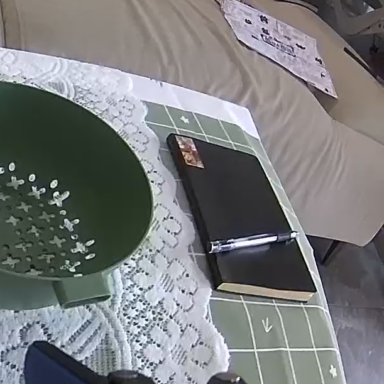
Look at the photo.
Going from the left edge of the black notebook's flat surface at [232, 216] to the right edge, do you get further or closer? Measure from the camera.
further
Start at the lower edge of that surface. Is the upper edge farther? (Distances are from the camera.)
yes
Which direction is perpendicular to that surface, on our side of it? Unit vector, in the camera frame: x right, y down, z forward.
[0.46, -0.70, -0.55]
